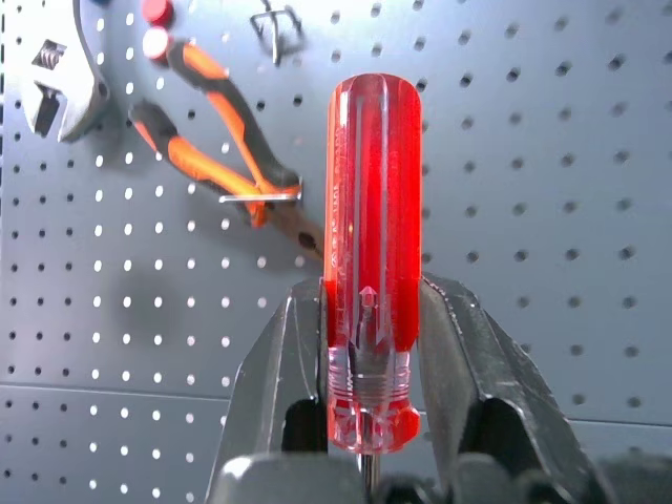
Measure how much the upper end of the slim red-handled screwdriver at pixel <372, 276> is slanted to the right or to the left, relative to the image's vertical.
To the right by 1°.
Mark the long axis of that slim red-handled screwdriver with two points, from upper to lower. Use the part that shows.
<374, 73> and <370, 489>
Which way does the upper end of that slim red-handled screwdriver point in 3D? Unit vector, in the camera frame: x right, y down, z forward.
[0.01, -1.00, 0.02]
